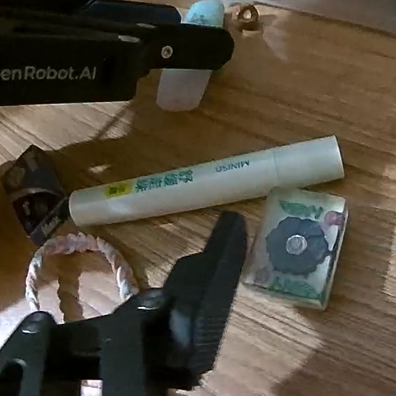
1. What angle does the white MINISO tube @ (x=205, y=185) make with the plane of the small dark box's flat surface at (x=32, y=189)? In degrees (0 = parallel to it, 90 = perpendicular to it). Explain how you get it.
Ends: right (x=341, y=155); left (x=70, y=212)
Axis, left to right (right, down, forward): x=0.93, y=-0.20, z=-0.29
Other normal: x=-0.34, y=-0.44, z=-0.83
Result: 1°.
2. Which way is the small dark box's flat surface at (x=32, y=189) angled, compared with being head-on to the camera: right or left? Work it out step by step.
Normal (right, down, forward): x=-0.34, y=-0.44, z=-0.83
Result: Left.
